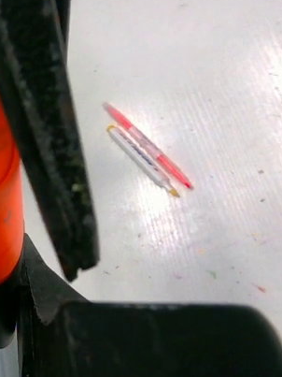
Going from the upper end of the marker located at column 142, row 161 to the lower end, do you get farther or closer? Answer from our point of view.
Closer.
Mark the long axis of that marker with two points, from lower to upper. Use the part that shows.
column 178, row 197 and column 108, row 126
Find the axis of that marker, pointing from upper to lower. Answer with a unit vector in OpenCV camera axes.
x=0.62, y=0.70, z=-0.37
